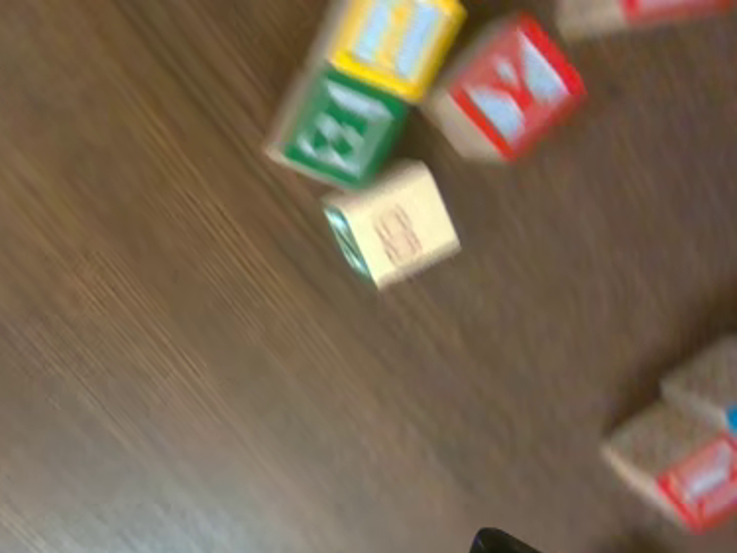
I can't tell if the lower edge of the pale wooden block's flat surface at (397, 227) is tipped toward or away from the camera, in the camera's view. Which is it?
Away from the camera
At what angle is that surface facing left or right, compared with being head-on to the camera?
20 degrees right
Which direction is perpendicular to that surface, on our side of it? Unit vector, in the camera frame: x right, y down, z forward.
[0.29, 0.22, -0.93]
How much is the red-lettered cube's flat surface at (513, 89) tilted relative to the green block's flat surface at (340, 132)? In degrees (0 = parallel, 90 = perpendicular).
1 degree
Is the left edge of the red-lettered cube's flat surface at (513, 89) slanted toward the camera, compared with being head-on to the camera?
Yes
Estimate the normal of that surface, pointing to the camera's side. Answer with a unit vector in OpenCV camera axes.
[0.31, 0.21, -0.93]
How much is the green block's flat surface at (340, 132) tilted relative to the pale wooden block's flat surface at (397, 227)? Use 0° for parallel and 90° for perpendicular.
0 degrees
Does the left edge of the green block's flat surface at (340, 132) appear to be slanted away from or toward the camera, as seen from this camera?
Toward the camera
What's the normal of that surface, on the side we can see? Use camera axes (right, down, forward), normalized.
[0.29, 0.22, -0.93]
